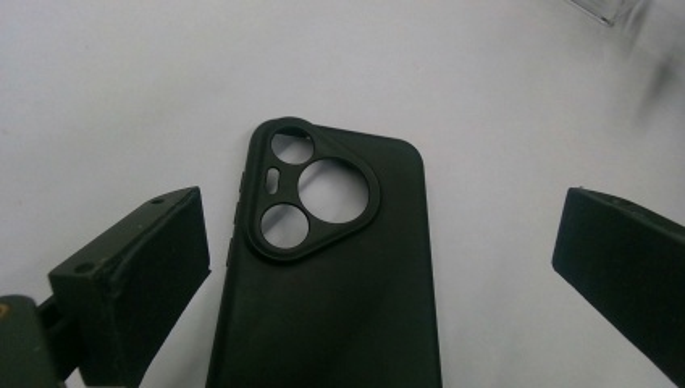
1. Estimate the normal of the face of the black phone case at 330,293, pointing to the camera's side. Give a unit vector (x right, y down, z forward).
x=0.23, y=-0.43, z=-0.87
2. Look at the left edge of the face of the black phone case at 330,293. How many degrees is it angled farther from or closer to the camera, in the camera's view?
11 degrees closer
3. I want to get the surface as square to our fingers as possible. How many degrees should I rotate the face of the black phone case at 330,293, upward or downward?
turn it 44 degrees down
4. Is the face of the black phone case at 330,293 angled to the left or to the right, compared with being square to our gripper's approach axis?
right
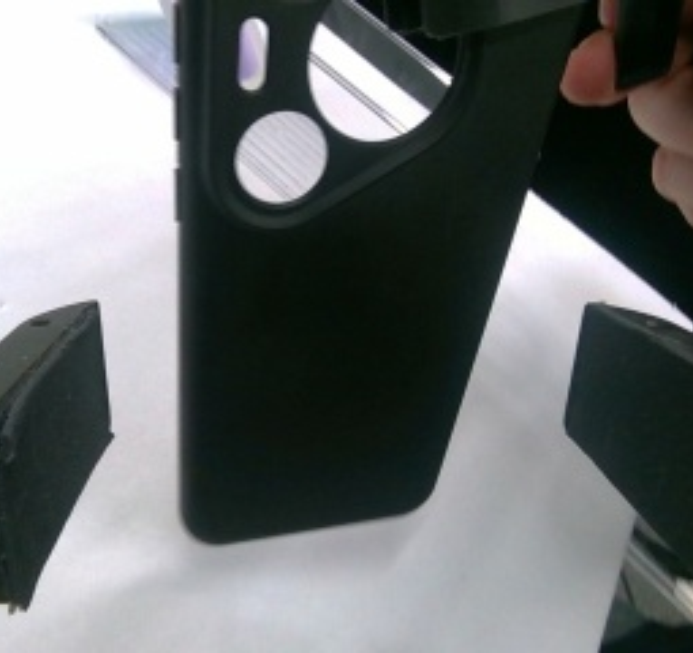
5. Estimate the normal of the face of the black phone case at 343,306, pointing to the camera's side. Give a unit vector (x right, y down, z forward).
x=0.35, y=0.54, z=-0.77
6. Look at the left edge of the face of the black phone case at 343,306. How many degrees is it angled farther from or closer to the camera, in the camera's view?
24 degrees closer
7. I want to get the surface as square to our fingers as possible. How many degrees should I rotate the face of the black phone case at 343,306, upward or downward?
turn it 17 degrees up
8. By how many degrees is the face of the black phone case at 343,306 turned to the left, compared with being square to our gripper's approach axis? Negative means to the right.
-15
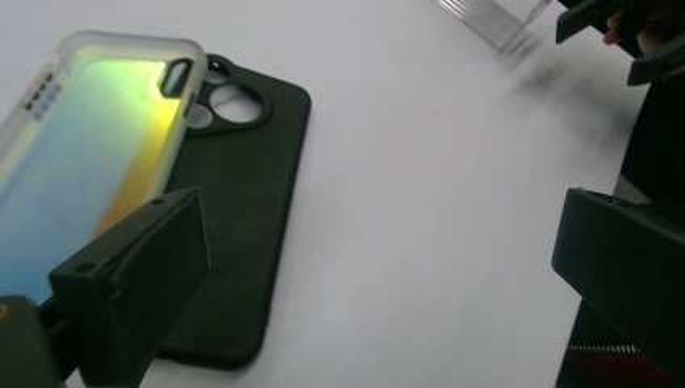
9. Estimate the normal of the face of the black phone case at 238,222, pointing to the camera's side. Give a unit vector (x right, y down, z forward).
x=0.33, y=-0.49, z=-0.81
